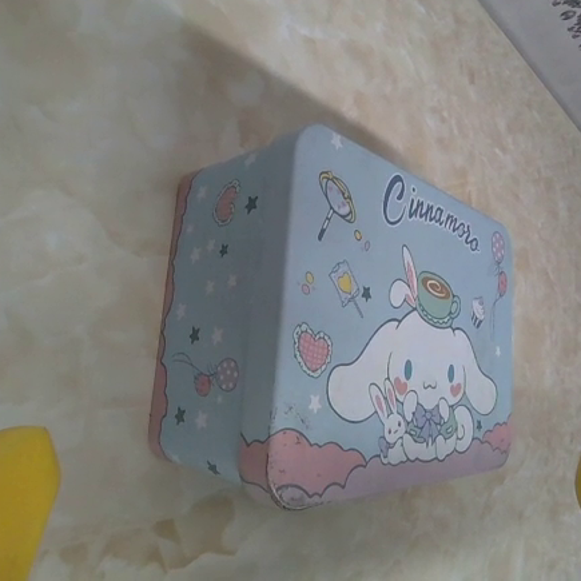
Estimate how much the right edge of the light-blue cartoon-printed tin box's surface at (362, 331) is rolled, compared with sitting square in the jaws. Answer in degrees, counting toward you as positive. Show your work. Normal (right, down, forward): x=0.69, y=-0.04, z=-0.72
Line between the fingertips: x=1.00, y=0.01, z=-0.05
Result: -47
